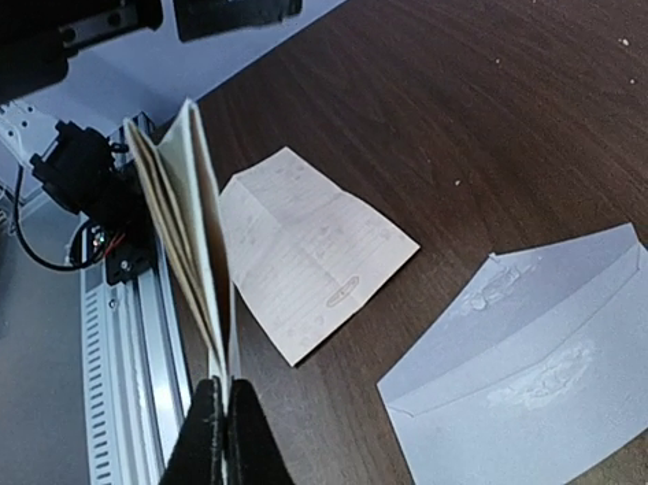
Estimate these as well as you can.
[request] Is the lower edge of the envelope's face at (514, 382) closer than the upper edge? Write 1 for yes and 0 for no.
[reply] 1
